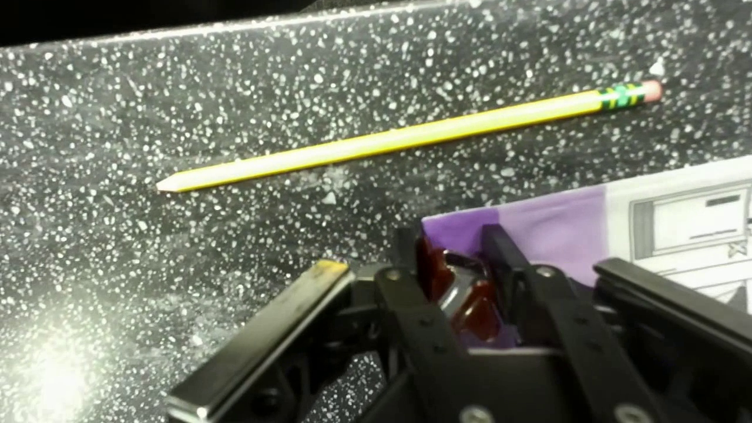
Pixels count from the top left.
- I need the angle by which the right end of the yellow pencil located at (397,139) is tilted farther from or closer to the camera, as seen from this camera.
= 4 degrees closer to the camera
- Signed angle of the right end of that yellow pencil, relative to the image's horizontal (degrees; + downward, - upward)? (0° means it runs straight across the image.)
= -11
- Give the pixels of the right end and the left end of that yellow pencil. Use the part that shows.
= (661,87) and (156,187)
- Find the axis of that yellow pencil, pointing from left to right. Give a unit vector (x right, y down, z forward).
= x=0.98, y=-0.17, z=-0.13
